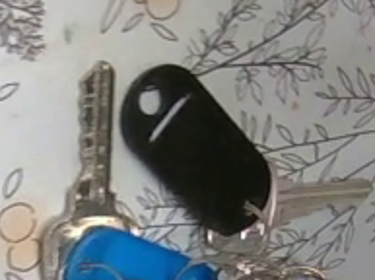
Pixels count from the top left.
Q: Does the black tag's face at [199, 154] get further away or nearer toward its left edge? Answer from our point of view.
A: Nearer
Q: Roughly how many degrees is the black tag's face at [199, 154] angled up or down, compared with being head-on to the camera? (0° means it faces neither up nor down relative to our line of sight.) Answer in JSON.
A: {"direction": "down", "degrees": 7}
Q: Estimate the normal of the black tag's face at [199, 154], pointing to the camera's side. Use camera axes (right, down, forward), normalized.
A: (0.50, 0.09, -0.86)
